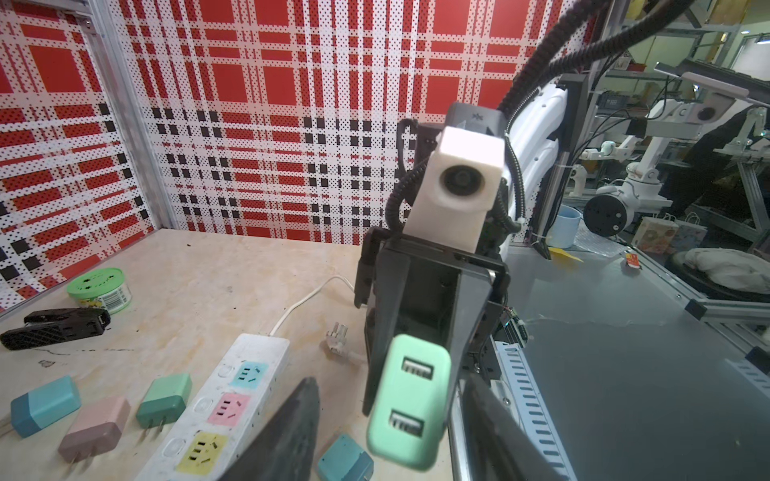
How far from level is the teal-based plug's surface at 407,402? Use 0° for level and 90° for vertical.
33°
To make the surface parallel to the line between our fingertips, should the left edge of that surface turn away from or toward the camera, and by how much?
turn it 1° toward the camera
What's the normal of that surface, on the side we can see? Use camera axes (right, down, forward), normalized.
[-0.02, -0.47, -0.88]
